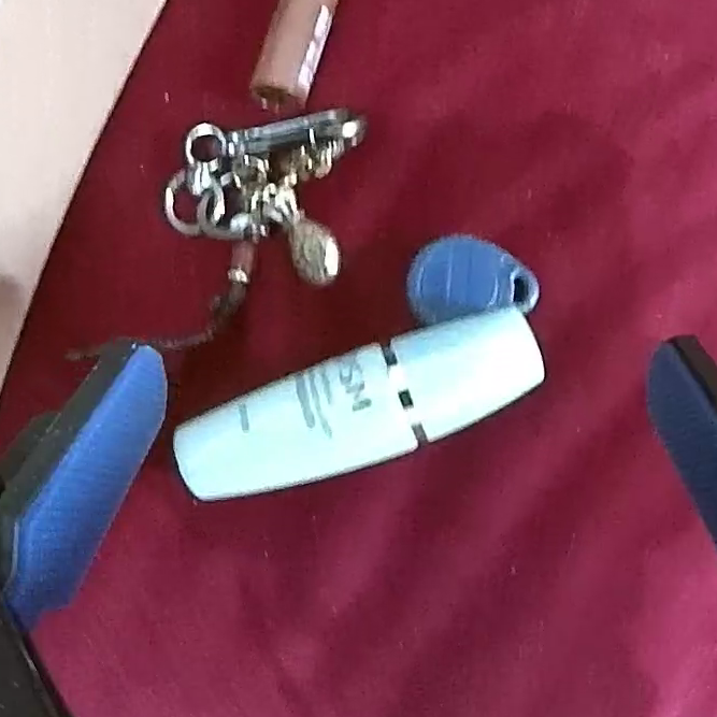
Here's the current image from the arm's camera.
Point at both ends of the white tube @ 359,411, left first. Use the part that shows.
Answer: 178,469 and 536,340
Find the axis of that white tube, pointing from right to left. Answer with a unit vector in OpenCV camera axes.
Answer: [-0.93, 0.35, 0.08]
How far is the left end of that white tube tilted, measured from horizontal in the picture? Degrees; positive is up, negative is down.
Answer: -20
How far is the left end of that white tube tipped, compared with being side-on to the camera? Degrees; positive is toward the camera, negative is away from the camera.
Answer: -7
